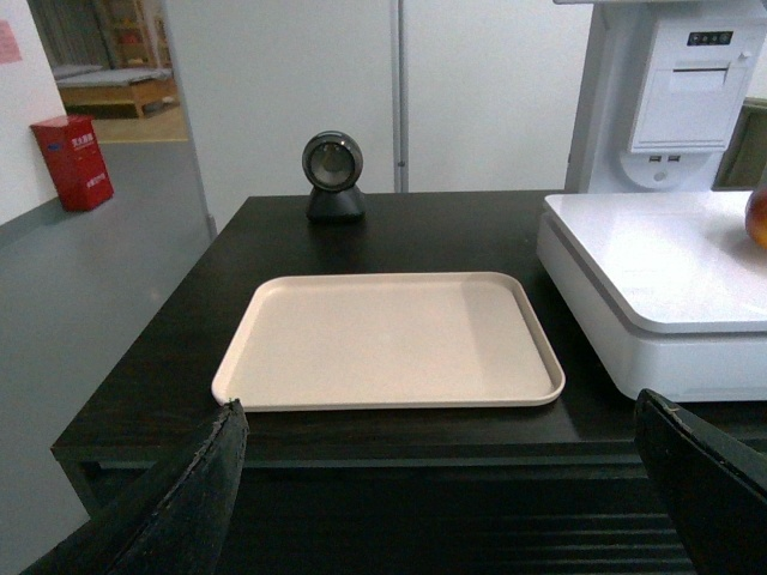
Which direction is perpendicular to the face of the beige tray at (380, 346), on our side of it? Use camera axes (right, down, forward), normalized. [-0.05, -0.87, -0.49]
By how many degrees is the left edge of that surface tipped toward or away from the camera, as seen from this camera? 5 degrees away
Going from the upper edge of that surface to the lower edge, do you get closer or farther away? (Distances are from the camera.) closer
